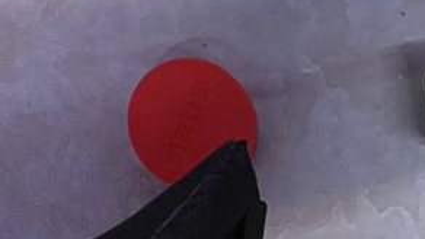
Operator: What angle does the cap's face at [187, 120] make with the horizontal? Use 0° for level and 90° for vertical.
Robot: 1°
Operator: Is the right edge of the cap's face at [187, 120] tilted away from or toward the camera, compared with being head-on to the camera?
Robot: toward
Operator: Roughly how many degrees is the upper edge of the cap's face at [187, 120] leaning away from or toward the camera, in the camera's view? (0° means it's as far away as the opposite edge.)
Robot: 6° away
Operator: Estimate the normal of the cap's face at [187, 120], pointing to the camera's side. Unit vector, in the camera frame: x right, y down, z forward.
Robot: (-0.13, -0.11, -0.99)
